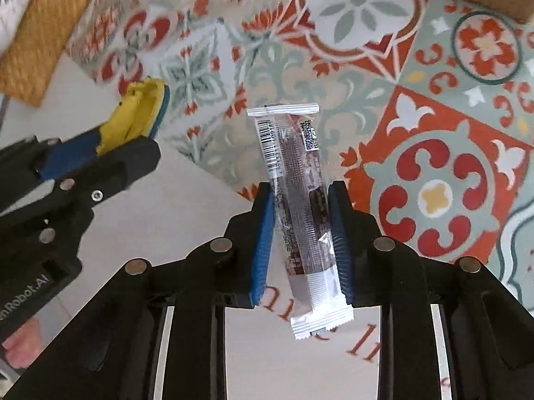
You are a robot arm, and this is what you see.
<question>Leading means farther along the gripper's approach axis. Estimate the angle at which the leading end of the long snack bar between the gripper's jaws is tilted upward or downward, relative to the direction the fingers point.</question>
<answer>up by 66 deg</answer>
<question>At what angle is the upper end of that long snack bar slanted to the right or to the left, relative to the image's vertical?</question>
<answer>left by 12 deg</answer>
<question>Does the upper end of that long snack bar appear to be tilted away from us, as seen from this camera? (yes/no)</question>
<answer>no</answer>
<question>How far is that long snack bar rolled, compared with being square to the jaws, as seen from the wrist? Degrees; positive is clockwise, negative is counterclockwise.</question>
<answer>-13</answer>
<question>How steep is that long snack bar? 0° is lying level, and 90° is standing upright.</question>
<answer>9 deg</answer>
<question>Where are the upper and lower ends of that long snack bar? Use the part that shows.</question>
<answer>column 280, row 104 and column 329, row 334</answer>
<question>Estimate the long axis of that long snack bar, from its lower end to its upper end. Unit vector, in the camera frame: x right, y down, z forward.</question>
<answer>(-0.20, -0.98, -0.10)</answer>
